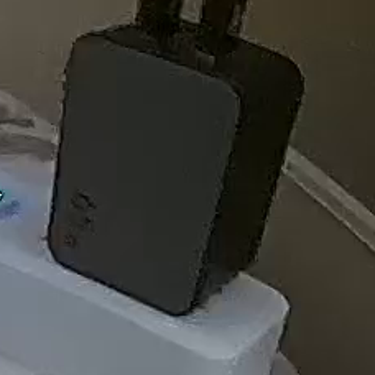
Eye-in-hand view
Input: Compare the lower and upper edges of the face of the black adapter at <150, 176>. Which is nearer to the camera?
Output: Upper
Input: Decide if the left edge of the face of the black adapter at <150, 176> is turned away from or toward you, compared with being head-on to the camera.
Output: Away
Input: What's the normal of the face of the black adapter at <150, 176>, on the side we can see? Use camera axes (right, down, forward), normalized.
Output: x=-0.40, y=0.31, z=-0.86
